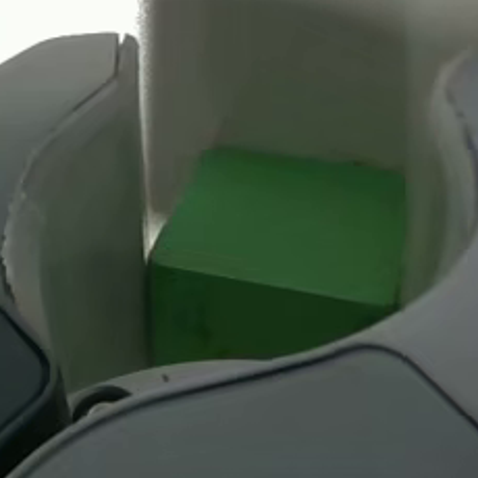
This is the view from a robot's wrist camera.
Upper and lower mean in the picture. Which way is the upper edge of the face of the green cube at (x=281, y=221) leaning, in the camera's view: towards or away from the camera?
away
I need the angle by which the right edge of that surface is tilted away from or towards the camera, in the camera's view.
6 degrees away
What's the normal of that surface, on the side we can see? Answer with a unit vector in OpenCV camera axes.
x=0.03, y=-0.81, z=-0.58
